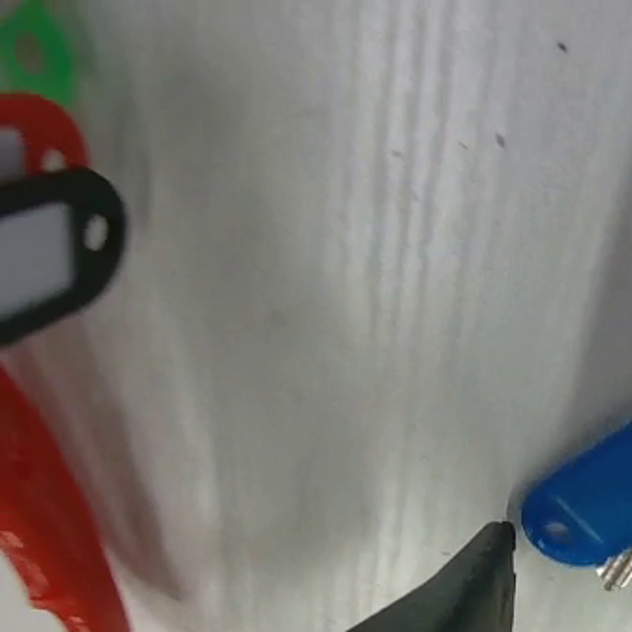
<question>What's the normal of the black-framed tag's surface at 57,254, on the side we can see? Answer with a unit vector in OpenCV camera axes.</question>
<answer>(0.84, 0.35, -0.42)</answer>
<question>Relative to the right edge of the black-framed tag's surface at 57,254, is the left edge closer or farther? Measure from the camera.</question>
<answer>Closer.</answer>
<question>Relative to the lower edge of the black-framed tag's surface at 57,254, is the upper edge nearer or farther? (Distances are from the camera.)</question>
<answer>Nearer.</answer>
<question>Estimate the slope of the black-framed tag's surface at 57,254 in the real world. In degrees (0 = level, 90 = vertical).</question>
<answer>83°.</answer>
